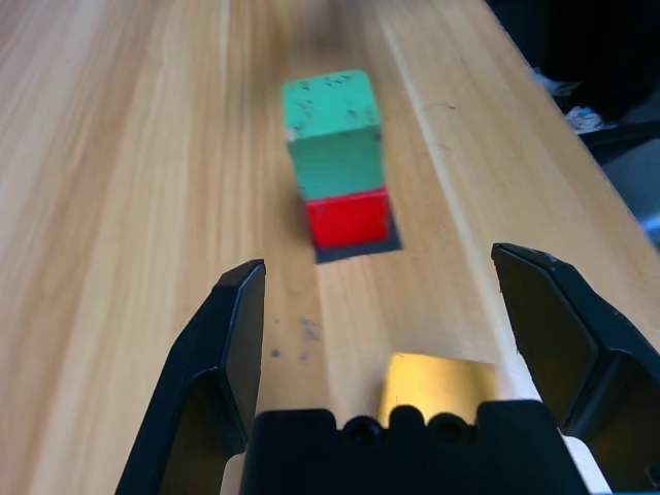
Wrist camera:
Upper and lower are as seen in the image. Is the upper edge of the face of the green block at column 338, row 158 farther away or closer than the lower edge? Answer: closer
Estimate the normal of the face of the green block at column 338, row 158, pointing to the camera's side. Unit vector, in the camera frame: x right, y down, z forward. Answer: (0.10, 0.80, -0.59)
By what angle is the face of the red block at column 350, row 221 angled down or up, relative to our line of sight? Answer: 51 degrees down
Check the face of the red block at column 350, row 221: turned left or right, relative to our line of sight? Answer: right
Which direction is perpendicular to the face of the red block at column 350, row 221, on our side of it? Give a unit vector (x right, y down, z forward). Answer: (0.07, 0.82, -0.57)
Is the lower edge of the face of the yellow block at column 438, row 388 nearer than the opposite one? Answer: yes
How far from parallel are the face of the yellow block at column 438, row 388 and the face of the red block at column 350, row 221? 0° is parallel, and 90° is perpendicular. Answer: 87 degrees
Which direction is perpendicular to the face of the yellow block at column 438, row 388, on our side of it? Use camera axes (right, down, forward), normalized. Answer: (-0.13, -0.60, -0.79)
